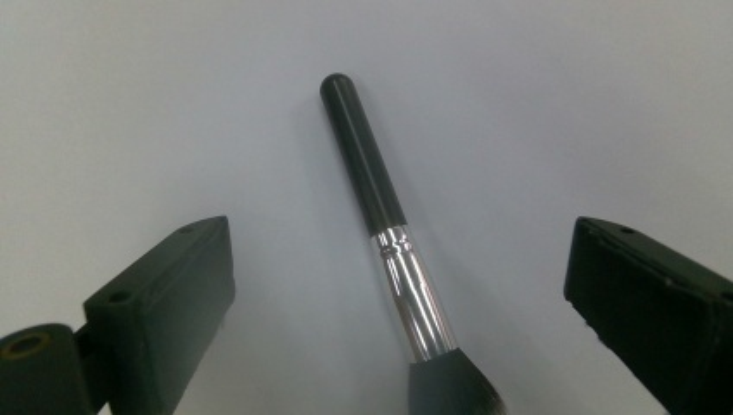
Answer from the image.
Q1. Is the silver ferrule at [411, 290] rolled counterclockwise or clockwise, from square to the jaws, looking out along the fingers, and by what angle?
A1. Counterclockwise by 23°

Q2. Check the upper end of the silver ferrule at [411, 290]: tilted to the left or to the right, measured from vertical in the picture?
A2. To the left

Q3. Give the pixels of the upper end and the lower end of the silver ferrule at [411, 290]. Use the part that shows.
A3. [388, 229] and [436, 356]

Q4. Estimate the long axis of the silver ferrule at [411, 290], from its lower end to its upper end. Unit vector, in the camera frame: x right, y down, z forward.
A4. (-0.34, -0.91, 0.24)

